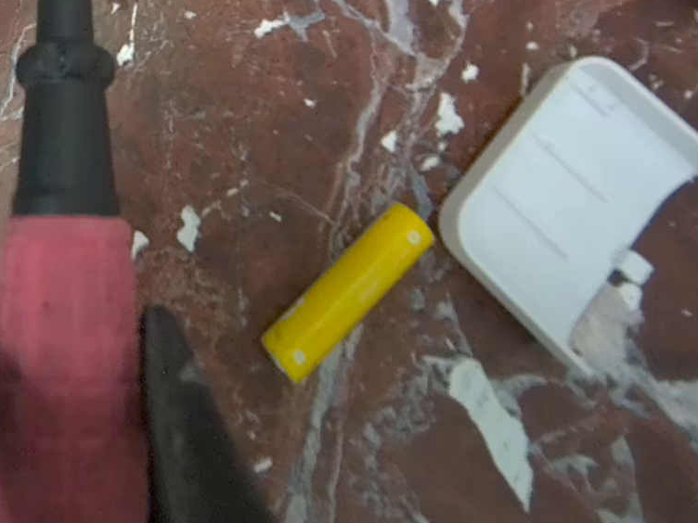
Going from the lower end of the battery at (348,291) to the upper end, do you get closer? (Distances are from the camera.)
No.
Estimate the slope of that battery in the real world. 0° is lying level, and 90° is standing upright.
0°.
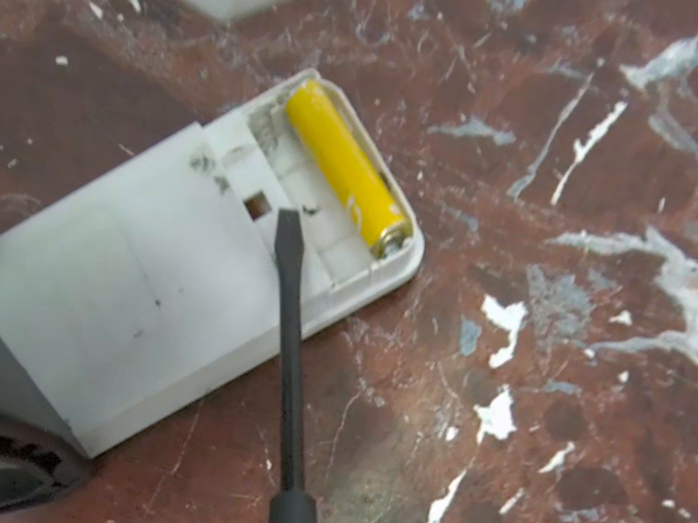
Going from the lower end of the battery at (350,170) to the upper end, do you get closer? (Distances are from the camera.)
No.
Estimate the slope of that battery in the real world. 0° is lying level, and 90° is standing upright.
2°.
